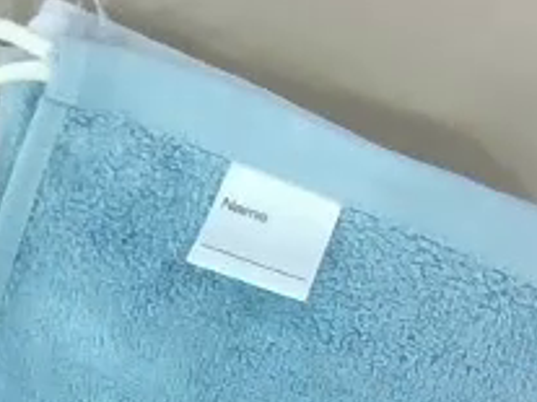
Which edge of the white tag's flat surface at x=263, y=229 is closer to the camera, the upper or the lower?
Lower.

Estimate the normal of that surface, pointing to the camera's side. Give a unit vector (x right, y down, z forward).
x=0.03, y=-0.17, z=-0.98

